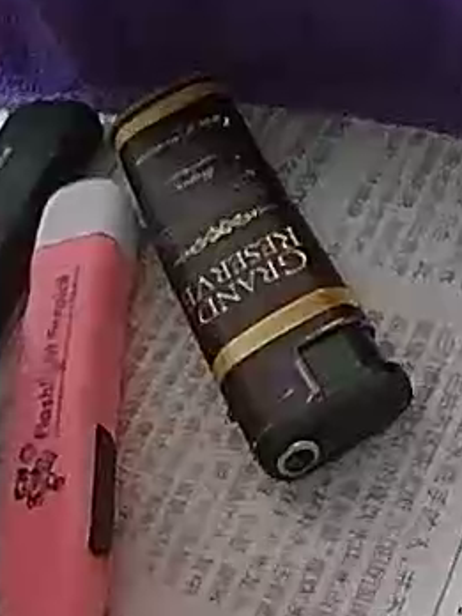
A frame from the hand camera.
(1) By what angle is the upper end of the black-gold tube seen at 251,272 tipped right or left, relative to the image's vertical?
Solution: left by 27 deg
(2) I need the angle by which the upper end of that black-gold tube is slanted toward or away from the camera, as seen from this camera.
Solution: away from the camera by 45 deg
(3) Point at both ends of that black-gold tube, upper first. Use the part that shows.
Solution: 165,90 and 346,450
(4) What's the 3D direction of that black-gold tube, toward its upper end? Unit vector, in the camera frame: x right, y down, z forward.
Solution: [-0.33, -0.67, 0.67]
